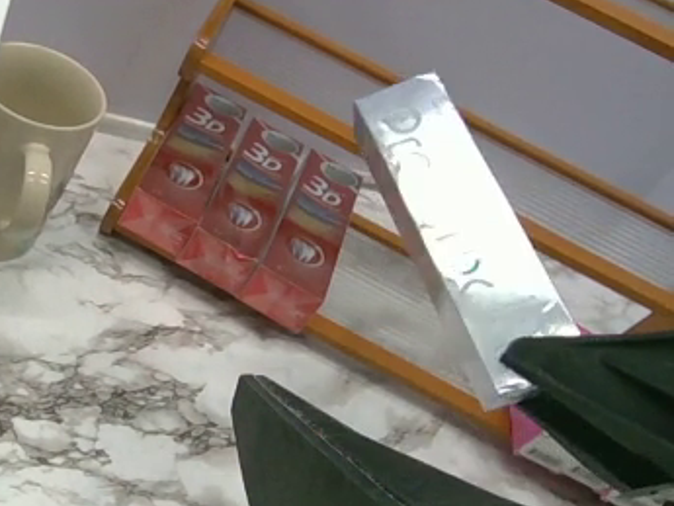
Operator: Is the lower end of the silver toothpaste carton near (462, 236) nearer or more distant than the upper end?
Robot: Nearer.
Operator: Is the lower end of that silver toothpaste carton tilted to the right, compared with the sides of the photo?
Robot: Yes.
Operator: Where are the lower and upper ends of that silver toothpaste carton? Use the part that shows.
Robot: (538, 396) and (389, 85)
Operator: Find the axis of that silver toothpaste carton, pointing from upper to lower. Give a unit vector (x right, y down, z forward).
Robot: x=0.36, y=0.89, z=-0.27
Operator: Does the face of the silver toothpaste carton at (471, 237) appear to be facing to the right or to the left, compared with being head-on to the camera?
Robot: Right.
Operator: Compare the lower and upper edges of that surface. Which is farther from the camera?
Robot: Upper.
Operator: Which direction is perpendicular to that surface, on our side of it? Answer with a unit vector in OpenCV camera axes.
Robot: x=0.10, y=-0.33, z=-0.94
